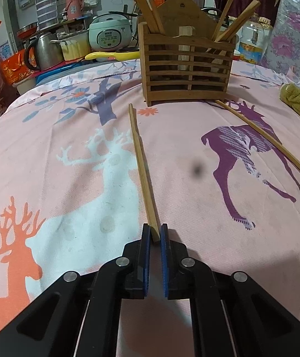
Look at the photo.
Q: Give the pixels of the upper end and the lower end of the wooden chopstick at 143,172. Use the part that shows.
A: 130,103 and 157,241
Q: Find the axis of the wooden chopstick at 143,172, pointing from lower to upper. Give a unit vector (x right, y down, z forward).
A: (-0.17, -0.77, 0.61)
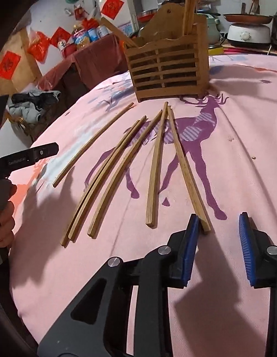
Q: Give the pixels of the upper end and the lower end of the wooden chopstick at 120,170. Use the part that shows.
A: 162,110 and 89,236
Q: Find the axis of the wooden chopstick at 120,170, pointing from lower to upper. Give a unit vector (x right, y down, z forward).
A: (0.42, -0.79, 0.45)
